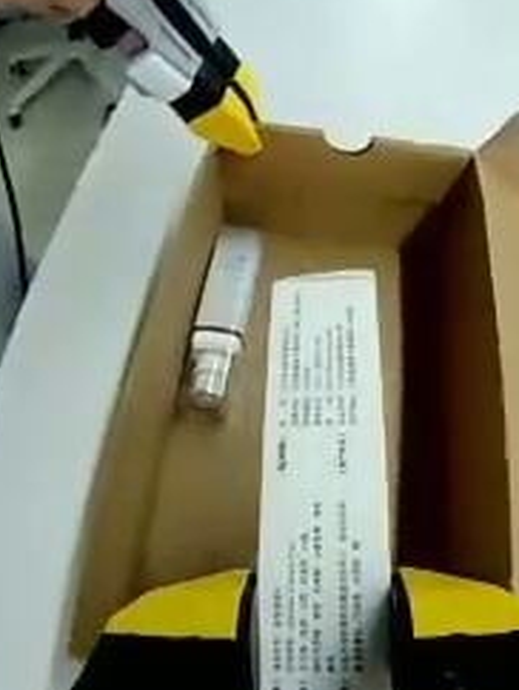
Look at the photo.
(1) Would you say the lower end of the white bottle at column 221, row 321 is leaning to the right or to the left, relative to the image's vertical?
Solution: To the left.
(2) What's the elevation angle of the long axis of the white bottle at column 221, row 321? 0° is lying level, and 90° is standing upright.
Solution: 3 degrees.
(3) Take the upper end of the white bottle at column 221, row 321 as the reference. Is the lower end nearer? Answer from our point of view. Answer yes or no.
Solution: Yes.
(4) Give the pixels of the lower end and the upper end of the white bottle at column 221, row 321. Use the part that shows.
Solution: column 200, row 410 and column 243, row 231
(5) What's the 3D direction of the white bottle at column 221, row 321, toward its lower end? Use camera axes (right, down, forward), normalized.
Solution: x=-0.17, y=0.85, z=-0.49
